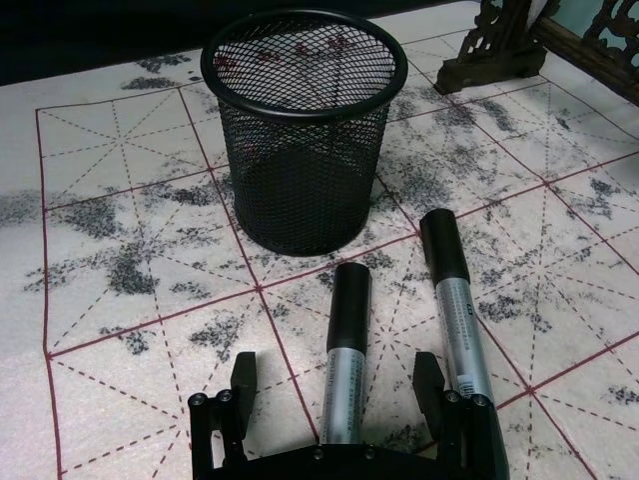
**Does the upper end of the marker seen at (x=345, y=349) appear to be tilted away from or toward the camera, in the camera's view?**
away from the camera

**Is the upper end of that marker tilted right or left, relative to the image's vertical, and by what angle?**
5° right

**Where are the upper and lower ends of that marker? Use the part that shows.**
(x=352, y=263) and (x=337, y=445)

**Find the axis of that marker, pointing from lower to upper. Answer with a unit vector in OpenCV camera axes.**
x=0.11, y=-0.82, z=0.55

